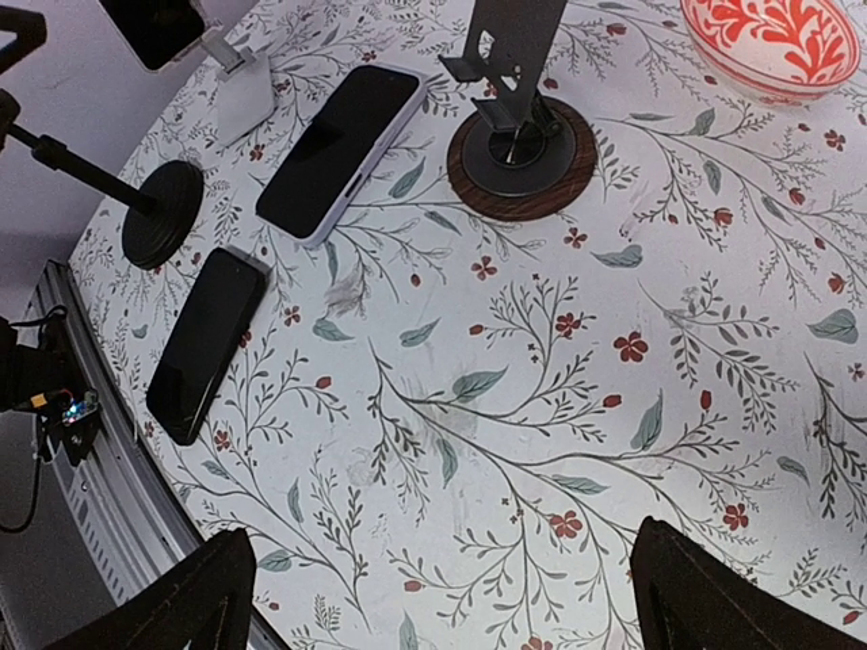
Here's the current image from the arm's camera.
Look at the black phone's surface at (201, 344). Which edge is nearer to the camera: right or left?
right
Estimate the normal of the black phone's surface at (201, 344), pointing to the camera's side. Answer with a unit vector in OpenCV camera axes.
[-0.34, -0.21, -0.92]
